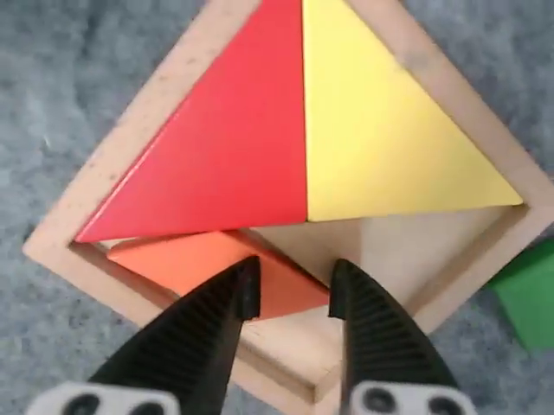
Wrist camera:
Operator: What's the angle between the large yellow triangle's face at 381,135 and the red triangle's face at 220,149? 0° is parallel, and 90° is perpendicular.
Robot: 2°
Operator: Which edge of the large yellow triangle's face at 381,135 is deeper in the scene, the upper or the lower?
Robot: Lower
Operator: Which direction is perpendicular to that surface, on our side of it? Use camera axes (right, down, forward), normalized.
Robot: x=0.03, y=0.38, z=-0.92
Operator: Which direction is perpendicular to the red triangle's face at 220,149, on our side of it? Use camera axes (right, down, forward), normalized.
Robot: x=0.07, y=0.37, z=-0.93
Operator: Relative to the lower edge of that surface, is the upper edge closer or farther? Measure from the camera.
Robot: Closer
